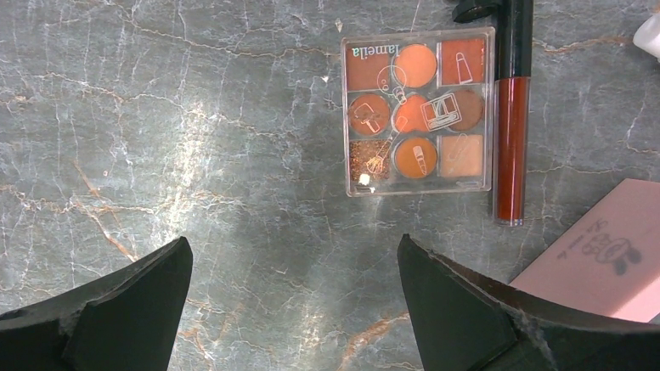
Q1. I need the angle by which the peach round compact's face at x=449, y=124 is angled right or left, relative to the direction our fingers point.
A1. 3° left

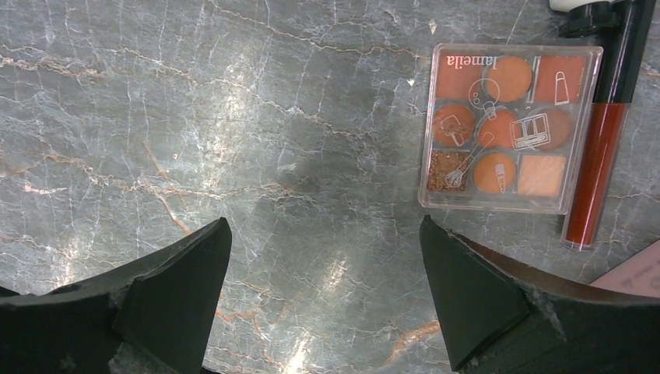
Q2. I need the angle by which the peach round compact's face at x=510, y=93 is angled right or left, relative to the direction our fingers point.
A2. 2° left

